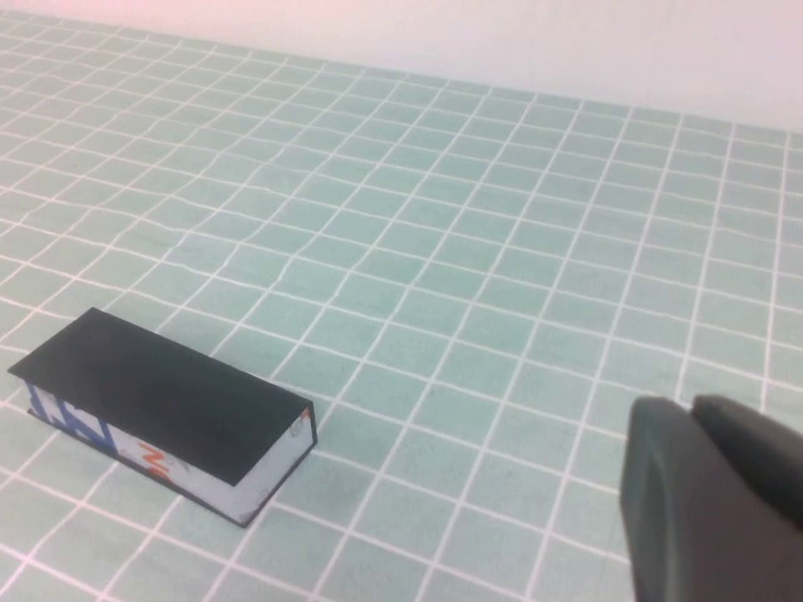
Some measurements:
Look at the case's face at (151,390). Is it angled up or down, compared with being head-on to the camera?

up

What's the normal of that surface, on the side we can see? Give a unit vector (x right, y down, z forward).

x=-0.02, y=-0.74, z=-0.68

